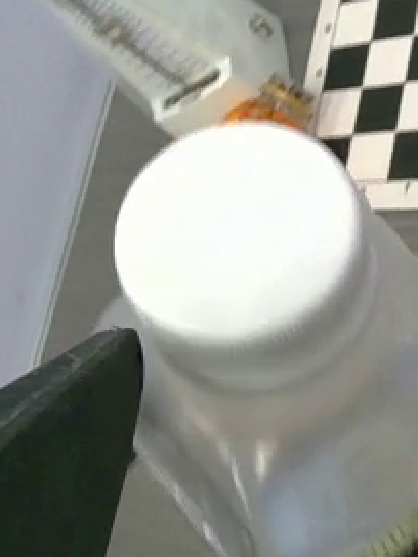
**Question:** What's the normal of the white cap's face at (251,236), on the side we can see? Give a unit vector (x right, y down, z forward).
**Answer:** (-0.27, -0.37, -0.89)

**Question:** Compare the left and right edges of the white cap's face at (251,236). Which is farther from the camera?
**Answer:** Left.

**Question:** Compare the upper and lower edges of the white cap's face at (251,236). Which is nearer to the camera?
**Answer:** Lower.

